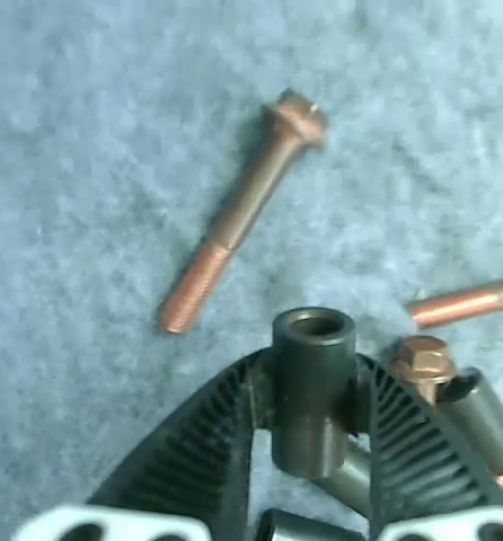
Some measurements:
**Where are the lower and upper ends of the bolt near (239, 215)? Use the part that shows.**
(165, 329) and (312, 101)

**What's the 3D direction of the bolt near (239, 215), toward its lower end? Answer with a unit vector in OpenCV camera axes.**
x=-0.53, y=0.82, z=0.22

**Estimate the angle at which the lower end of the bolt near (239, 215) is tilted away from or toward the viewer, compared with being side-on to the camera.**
away from the viewer by 9°

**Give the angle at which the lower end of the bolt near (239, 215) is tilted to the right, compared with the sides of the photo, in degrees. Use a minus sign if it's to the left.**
-33

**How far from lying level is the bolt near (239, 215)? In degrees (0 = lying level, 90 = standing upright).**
5°

